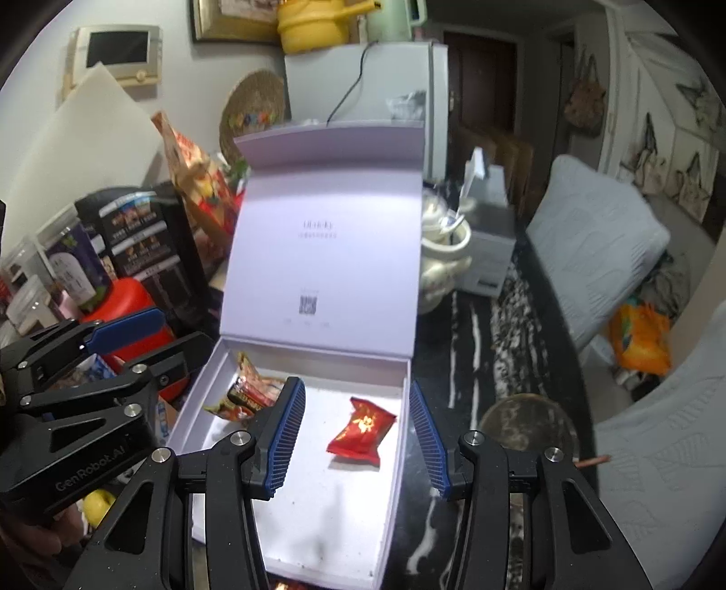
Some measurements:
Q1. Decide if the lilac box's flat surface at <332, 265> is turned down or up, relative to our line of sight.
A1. up

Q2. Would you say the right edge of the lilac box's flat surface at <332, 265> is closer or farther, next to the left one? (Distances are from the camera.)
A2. closer

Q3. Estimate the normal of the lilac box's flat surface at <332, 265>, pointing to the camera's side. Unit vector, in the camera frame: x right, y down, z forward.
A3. x=-0.14, y=-0.15, z=-0.98

